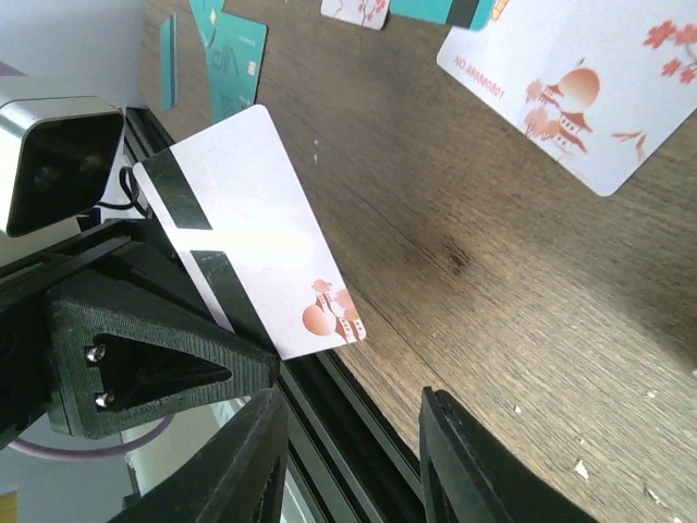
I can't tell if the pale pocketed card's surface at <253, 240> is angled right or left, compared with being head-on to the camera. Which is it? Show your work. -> Normal (right, down, forward): (-0.21, 0.38, -0.90)
Result: Left.
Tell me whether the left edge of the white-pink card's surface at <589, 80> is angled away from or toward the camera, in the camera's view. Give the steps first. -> Normal (right, down, forward): (-0.79, 0.06, -0.62)
Result: Away from the camera.
